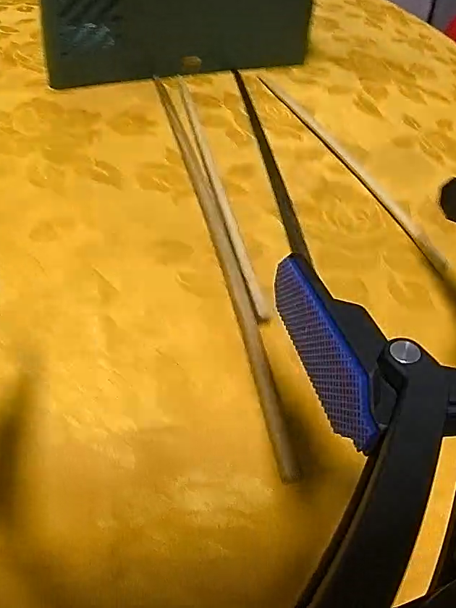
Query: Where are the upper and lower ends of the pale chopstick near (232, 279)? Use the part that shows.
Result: (160, 77) and (294, 481)
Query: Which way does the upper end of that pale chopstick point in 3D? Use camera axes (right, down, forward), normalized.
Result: (-0.26, -0.82, 0.52)
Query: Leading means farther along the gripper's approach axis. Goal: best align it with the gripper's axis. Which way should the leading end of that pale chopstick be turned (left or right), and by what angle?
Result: Turn it 7° right.
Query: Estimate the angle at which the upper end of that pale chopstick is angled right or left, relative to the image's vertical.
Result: 18° left.
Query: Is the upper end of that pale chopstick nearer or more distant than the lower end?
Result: More distant.
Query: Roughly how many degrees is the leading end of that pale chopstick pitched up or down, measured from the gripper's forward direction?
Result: 21° up.
